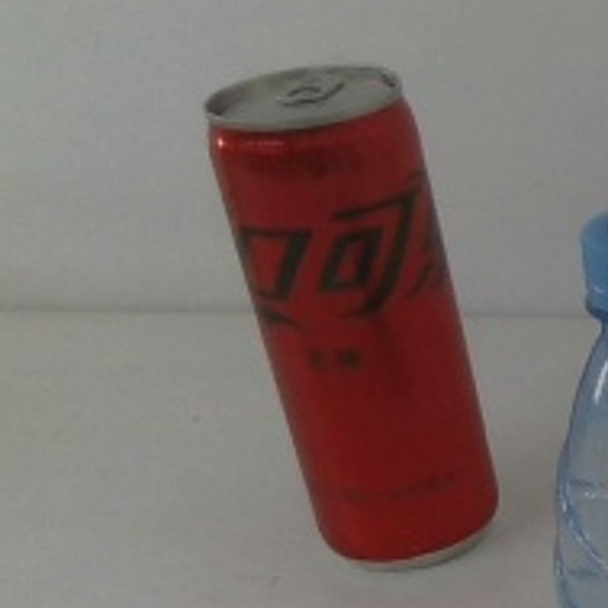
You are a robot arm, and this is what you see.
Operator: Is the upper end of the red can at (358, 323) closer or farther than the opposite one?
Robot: closer
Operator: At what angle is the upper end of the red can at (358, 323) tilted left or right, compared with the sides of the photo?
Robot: 16° left
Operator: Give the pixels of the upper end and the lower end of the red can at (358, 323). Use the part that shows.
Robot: (288, 70) and (424, 563)
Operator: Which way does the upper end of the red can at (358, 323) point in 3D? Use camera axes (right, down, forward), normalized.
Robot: (-0.23, -0.89, -0.38)
